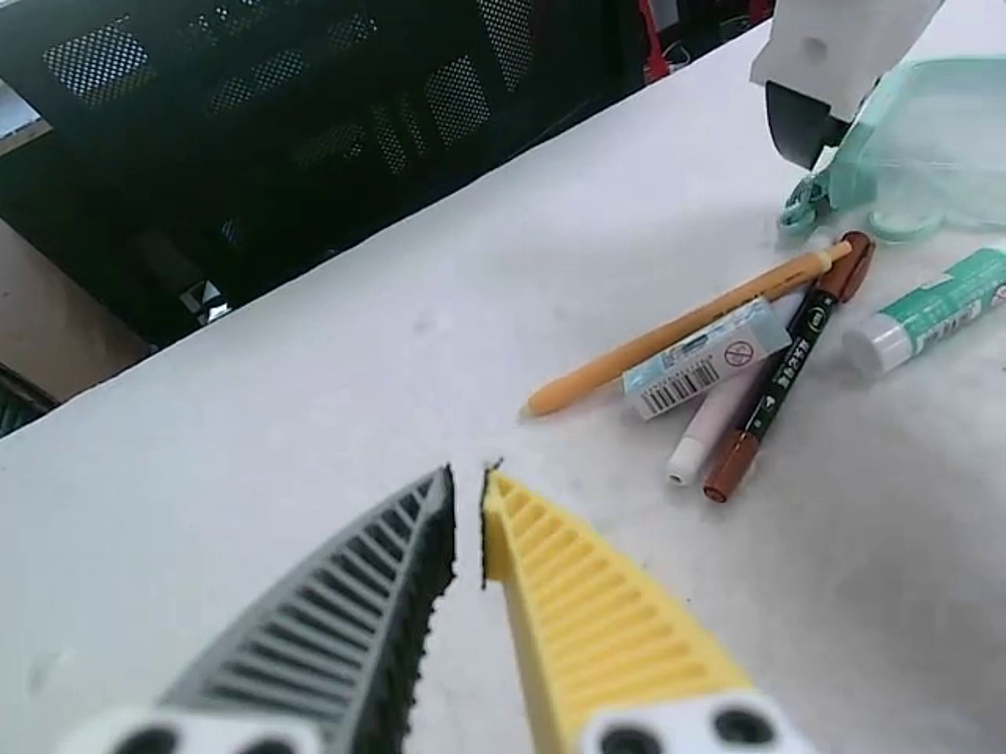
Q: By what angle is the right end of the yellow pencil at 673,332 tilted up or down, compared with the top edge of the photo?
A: up by 27°
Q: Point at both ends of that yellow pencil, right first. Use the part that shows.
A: 847,242 and 520,412
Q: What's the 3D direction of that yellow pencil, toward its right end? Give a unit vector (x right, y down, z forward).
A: [0.87, -0.46, -0.14]
